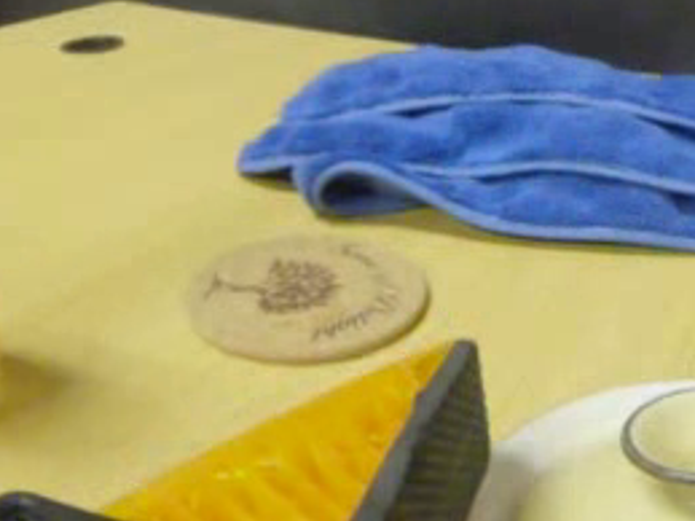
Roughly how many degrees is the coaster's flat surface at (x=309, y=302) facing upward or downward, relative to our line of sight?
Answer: 58 deg up
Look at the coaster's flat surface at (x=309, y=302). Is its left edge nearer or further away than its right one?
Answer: Further away
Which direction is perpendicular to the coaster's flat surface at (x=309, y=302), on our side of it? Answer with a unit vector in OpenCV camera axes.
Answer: [-0.12, -0.86, -0.49]
